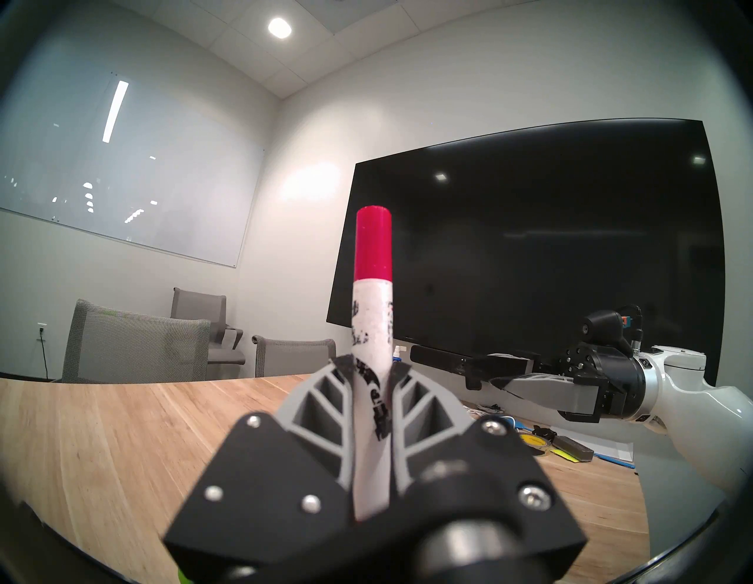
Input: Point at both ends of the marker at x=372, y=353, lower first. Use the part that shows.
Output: x=374, y=520 and x=372, y=206
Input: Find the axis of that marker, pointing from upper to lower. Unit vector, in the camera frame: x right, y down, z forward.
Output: x=0.01, y=0.96, z=-0.27
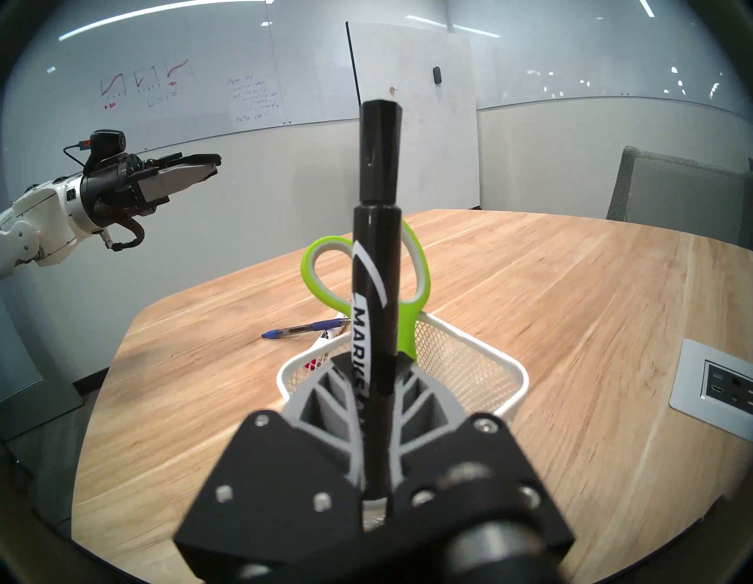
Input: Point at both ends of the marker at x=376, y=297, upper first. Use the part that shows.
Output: x=379, y=99 and x=373, y=499
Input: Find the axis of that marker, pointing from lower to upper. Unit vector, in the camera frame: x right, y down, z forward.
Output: x=0.01, y=-0.98, z=-0.22
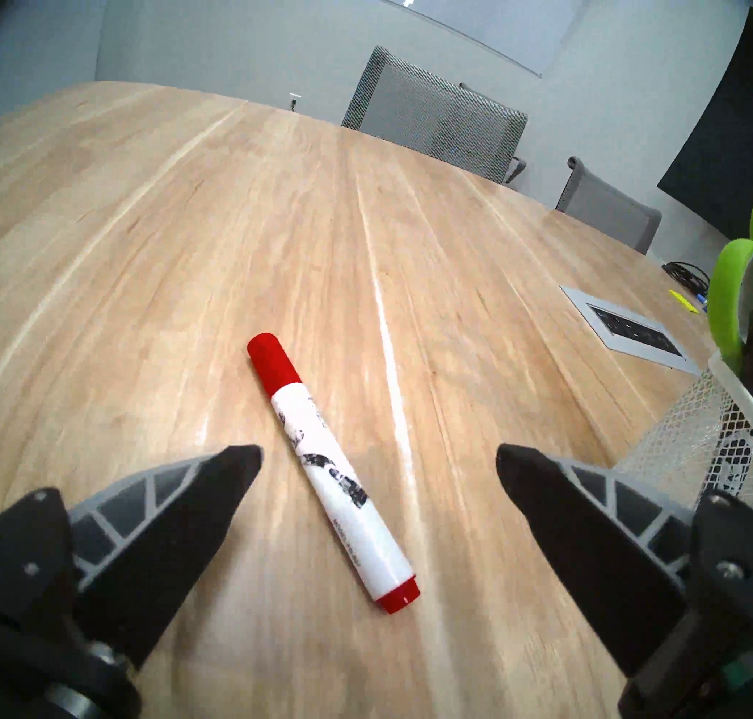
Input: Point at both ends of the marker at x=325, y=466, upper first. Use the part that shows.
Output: x=257, y=335 and x=405, y=606
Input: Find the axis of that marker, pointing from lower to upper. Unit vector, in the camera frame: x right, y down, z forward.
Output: x=-0.52, y=-0.71, z=0.48
